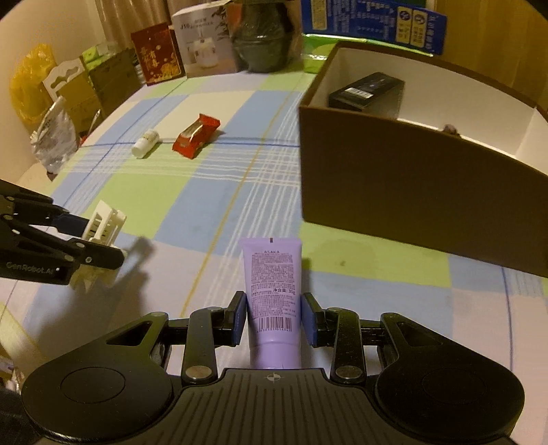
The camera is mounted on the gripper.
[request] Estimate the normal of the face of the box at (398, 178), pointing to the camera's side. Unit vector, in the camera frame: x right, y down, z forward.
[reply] [-0.31, 0.77, -0.56]
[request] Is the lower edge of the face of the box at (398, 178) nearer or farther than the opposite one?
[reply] farther
